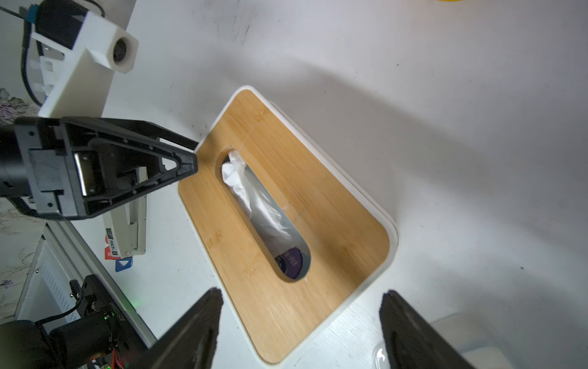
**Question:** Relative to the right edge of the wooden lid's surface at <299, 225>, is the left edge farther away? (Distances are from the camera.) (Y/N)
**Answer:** Y

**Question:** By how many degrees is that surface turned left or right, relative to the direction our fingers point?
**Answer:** 26 degrees left

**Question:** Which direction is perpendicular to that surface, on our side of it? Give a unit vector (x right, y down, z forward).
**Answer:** (-0.40, -0.09, -0.91)

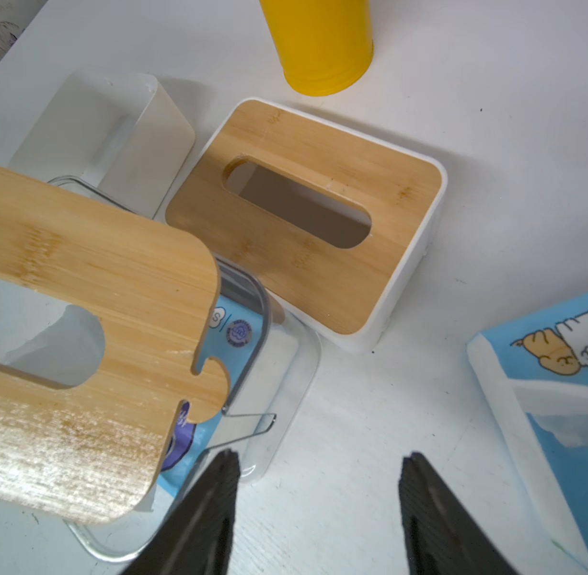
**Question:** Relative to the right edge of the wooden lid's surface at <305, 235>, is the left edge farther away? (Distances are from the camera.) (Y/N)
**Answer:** Y

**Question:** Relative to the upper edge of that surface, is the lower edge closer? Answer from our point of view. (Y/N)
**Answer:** Y

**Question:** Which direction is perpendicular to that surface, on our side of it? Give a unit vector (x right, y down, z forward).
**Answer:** (-0.29, -0.32, -0.90)

